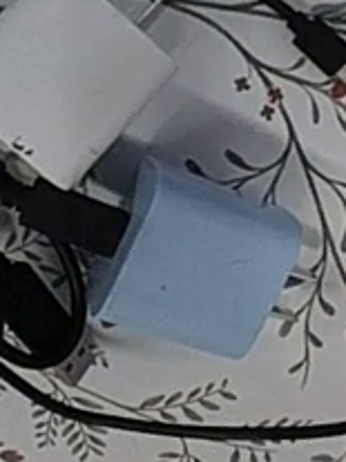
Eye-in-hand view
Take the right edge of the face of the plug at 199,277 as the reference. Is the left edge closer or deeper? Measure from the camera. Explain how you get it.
Normal (right, down, forward): x=0.19, y=0.34, z=-0.92
Result: Closer.
